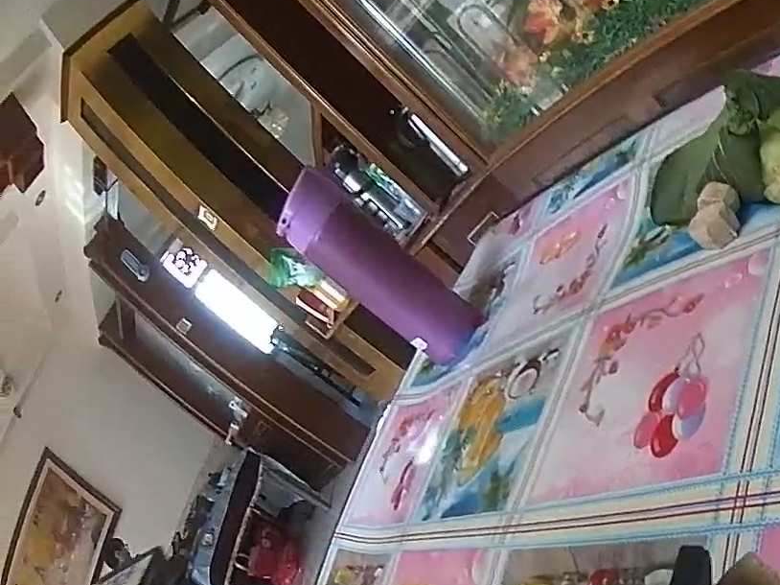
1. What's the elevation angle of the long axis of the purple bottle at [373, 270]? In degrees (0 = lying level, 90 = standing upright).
89°
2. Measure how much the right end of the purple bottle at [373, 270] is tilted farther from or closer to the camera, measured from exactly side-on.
4° farther
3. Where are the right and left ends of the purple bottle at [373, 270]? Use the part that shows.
[466, 348] and [286, 191]
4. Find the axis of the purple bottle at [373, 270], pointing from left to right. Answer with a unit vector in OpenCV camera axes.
(0.78, 0.62, 0.11)
